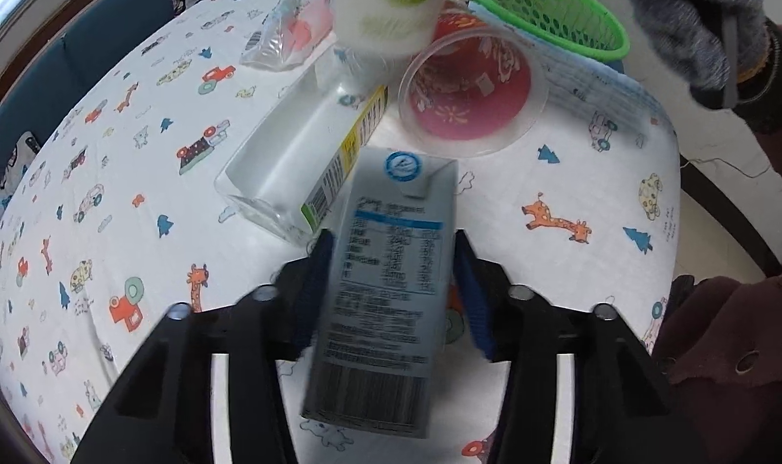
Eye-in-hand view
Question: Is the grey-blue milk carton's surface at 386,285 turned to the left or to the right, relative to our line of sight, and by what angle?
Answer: 1° right

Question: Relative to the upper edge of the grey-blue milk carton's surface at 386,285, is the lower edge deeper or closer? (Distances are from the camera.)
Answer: closer

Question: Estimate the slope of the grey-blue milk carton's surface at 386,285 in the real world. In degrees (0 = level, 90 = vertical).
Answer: 3°

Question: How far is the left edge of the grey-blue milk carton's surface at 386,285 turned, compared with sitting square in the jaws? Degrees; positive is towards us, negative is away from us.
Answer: 1

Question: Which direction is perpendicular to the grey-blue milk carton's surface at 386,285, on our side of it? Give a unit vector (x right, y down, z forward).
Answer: (0.03, -0.37, -0.93)

